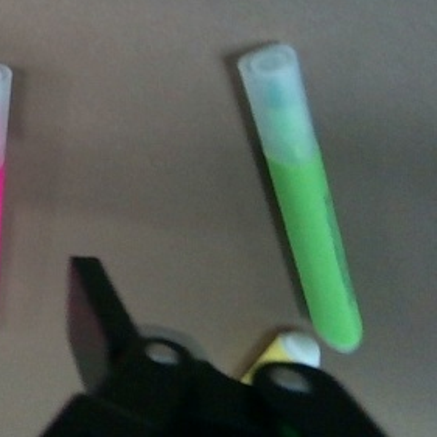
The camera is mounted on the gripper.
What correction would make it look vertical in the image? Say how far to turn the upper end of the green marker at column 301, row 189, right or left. Turn it right by 15°
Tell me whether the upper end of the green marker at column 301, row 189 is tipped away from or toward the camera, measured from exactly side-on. Toward the camera
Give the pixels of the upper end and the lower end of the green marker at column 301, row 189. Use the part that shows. column 263, row 47 and column 346, row 352
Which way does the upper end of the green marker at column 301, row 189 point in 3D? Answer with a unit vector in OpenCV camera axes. x=-0.20, y=-0.69, z=-0.69
